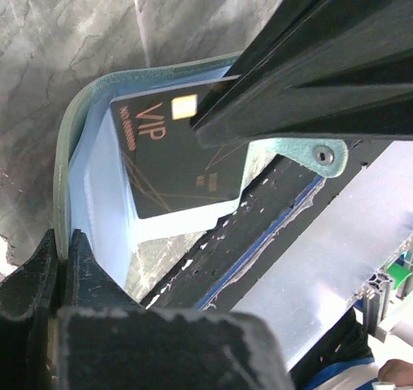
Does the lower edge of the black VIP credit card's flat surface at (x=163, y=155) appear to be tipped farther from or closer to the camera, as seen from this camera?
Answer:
farther
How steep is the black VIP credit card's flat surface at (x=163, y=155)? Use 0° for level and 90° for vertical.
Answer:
30°
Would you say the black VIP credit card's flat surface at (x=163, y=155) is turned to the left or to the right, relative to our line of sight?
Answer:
right
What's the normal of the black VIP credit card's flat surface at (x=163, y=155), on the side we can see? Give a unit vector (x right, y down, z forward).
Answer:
(0.26, 0.75, -0.60)
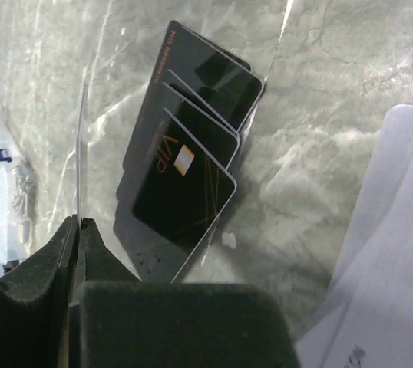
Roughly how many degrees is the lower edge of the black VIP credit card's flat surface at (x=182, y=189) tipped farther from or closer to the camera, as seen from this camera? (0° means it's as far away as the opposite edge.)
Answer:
8° farther
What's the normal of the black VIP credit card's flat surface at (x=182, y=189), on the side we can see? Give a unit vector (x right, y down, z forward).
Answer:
(-0.71, 0.08, -0.70)
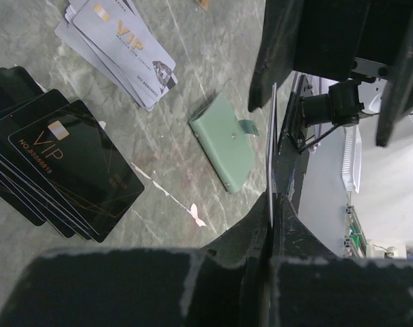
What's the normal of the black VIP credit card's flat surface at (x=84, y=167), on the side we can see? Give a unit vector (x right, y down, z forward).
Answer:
(0.78, -0.11, -0.62)
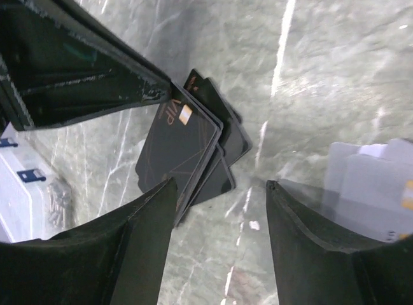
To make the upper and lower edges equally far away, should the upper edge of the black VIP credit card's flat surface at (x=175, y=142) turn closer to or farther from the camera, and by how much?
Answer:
turn it 7° farther from the camera
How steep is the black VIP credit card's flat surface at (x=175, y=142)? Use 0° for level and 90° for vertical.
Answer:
1°
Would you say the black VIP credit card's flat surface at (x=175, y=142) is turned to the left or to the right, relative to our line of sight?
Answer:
left
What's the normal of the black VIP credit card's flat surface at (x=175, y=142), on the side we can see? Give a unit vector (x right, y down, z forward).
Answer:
(-0.69, 0.11, -0.71)
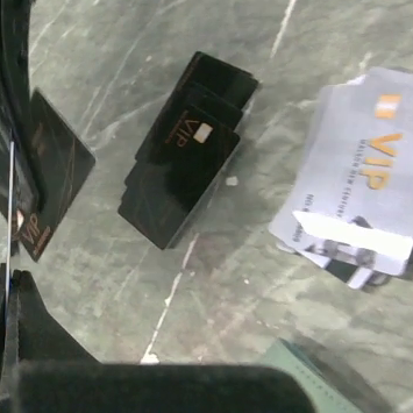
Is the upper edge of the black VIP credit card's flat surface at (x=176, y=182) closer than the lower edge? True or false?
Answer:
false
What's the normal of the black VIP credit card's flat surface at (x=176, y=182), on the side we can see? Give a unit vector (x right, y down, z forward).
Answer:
(-0.56, -0.20, -0.80)
